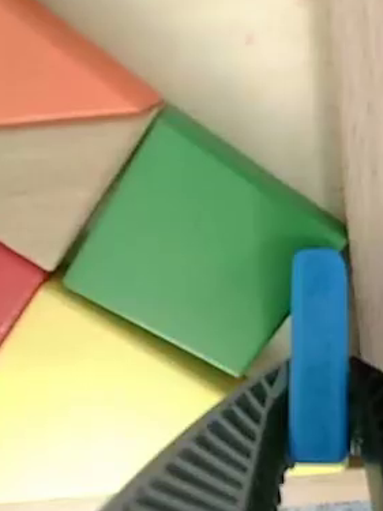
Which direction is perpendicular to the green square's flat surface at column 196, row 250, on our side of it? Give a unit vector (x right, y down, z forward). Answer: (-0.21, 0.39, -0.90)
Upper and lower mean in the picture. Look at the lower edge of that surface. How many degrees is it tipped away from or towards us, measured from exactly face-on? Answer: 23 degrees away from us
